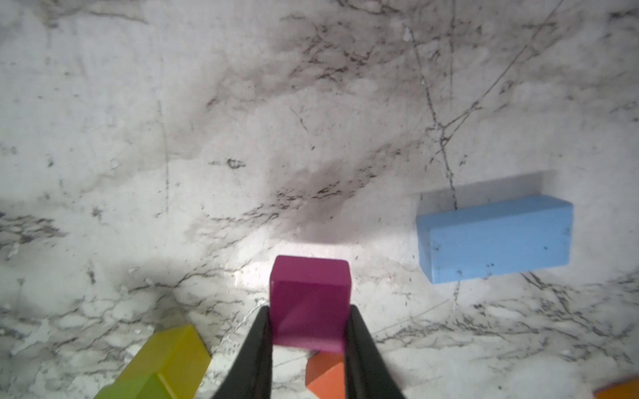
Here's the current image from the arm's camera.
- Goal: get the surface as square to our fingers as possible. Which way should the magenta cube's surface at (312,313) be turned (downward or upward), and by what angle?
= turn it downward by 13 degrees
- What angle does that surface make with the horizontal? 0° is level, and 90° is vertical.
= 2 degrees
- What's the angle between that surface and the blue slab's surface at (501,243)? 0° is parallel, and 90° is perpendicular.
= 3 degrees
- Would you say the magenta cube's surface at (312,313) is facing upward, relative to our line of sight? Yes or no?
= no
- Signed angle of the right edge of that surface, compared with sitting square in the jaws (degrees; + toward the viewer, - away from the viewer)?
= 4
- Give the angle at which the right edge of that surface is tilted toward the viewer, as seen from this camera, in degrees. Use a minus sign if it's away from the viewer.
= 4
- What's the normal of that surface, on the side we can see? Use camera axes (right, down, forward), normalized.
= [-0.02, 0.27, -0.96]
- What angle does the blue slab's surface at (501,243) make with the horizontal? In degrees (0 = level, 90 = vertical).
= 0 degrees
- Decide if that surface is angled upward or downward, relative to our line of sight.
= downward
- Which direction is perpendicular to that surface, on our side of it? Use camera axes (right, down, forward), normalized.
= [-0.01, 0.31, -0.95]
